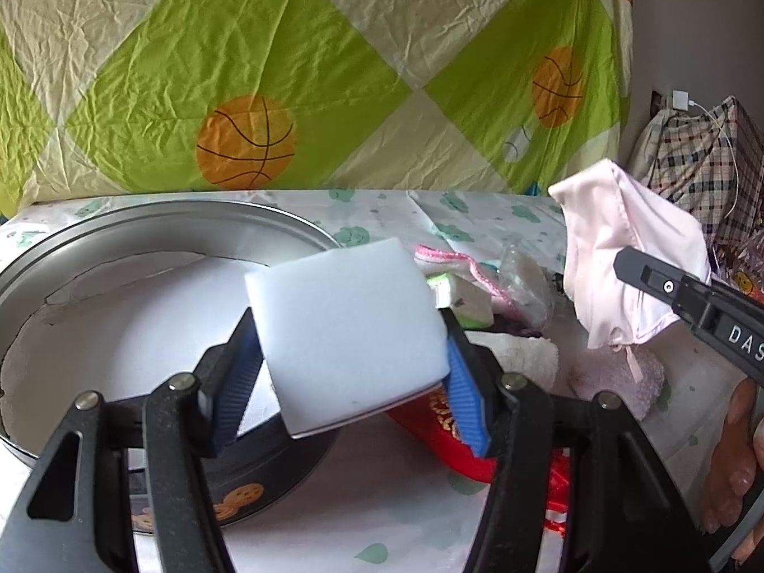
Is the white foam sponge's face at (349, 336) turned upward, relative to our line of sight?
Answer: yep
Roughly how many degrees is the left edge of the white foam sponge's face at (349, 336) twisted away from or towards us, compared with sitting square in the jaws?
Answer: towards us by 4°
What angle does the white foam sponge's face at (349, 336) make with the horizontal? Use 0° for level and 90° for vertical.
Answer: 27°
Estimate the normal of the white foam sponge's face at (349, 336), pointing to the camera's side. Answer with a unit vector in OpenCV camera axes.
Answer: (0.17, -0.46, -0.87)
